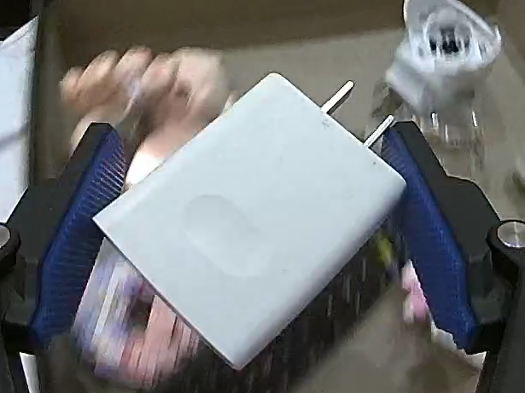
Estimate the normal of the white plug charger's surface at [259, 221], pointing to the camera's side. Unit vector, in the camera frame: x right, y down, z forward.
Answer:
x=0.16, y=-0.25, z=-0.95
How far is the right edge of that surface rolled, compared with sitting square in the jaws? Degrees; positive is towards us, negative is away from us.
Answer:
-7
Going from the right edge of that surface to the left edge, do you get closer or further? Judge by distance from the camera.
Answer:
Closer.
